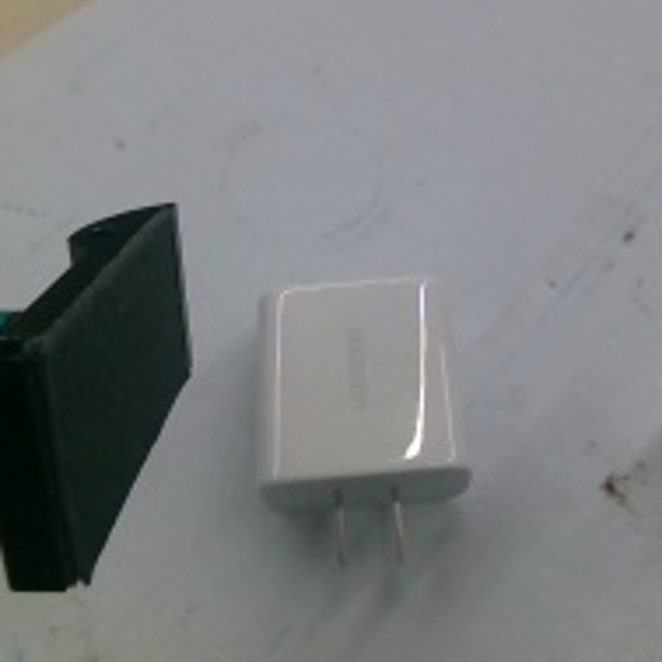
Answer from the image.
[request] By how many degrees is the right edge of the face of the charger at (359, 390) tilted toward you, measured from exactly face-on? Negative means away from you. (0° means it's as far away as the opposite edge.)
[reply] 3
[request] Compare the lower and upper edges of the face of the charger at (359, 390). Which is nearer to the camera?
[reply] the lower edge
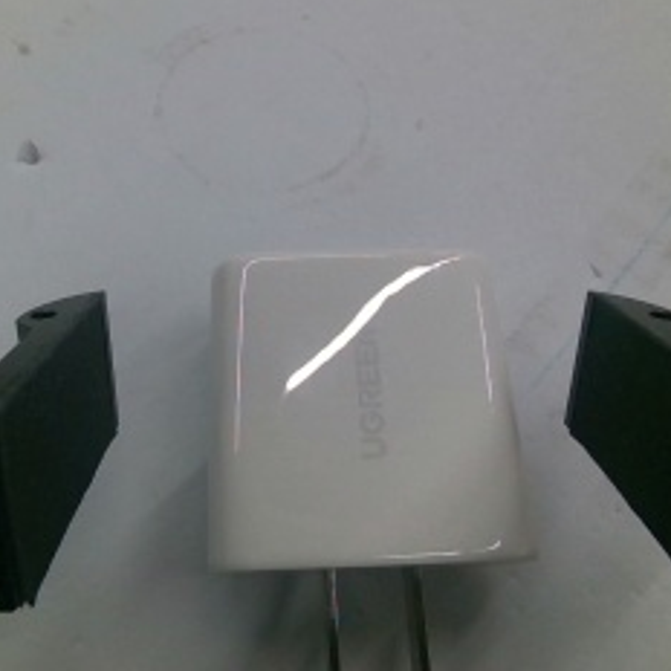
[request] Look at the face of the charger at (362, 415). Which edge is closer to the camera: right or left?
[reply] the left edge
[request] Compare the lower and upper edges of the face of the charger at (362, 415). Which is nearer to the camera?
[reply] the lower edge
